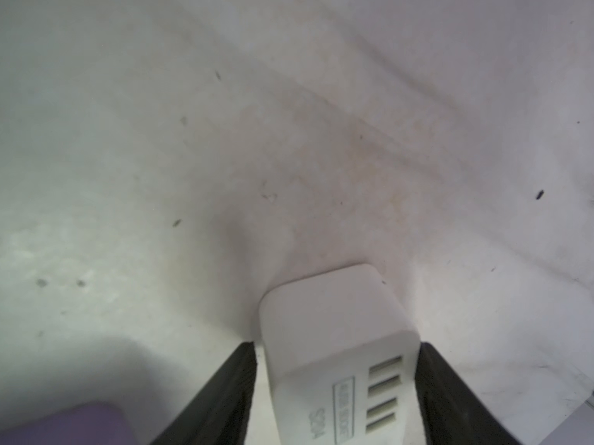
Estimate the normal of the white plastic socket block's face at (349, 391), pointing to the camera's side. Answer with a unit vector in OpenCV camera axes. (0.19, 0.39, -0.90)
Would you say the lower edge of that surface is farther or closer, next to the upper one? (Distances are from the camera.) farther
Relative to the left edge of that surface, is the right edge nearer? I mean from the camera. no
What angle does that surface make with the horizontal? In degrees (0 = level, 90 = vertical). 6 degrees
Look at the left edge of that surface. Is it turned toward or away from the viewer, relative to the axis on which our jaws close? toward the viewer
